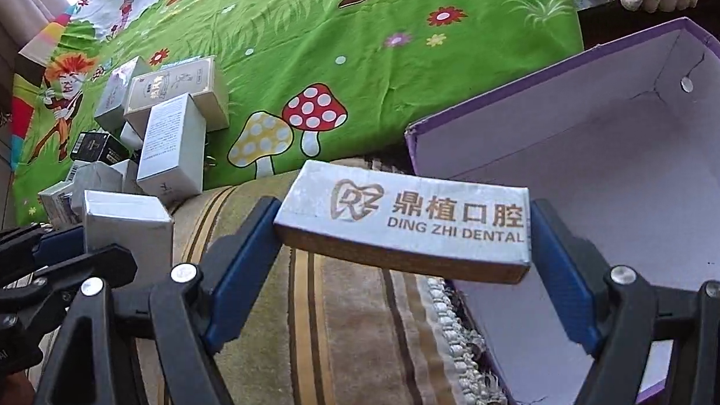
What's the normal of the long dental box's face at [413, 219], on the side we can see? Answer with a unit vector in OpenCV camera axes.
(-0.08, -0.61, -0.79)
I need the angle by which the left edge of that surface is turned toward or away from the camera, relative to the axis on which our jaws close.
0°
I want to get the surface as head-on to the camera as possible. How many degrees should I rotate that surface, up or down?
turn it down by 35°
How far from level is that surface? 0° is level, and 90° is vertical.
21°
